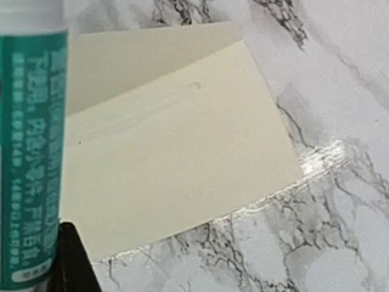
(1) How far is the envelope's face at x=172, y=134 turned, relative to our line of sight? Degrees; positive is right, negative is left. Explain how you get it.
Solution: Normal (right, down, forward): (0.00, -0.16, -0.99)
Result: -3
